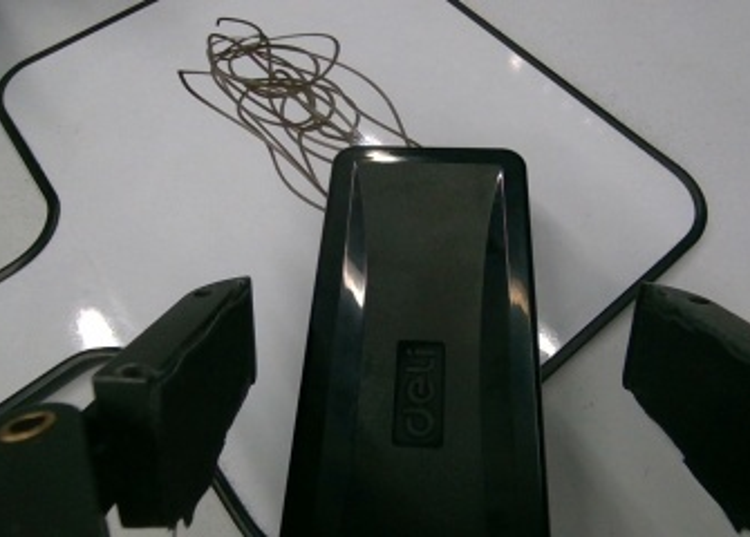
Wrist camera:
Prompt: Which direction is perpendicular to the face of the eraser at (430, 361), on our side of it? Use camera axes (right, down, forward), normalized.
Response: x=-0.10, y=-0.42, z=-0.90

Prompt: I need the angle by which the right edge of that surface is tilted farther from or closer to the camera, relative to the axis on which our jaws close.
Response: 4° closer

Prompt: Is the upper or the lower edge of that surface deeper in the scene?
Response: Upper

